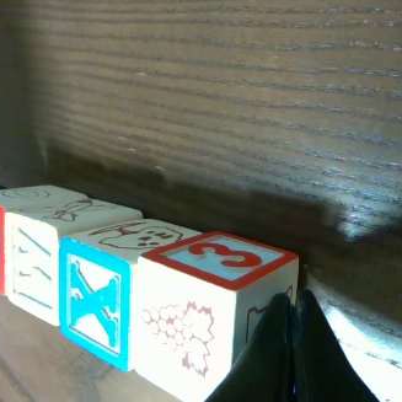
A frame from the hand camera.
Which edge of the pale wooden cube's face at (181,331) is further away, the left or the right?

the left edge

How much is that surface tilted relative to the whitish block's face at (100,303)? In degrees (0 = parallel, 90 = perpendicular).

1 deg

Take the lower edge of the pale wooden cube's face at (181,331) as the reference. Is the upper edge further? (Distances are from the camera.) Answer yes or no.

no

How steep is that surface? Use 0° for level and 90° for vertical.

1 deg

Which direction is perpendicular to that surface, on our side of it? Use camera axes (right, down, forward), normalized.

x=-0.64, y=0.12, z=-0.76

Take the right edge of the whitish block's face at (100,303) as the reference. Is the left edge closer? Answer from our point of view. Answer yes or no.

no

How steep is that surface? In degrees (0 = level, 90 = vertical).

1 deg

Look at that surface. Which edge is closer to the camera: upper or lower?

the upper edge

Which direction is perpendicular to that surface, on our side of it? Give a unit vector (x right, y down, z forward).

x=-0.66, y=0.13, z=-0.74

